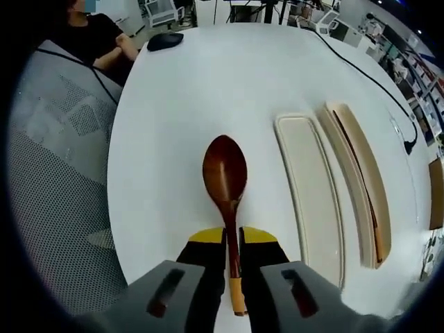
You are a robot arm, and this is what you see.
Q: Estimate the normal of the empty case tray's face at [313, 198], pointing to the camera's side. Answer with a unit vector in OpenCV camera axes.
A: [-0.06, -0.31, -0.95]
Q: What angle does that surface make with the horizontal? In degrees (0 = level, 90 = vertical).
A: 1°
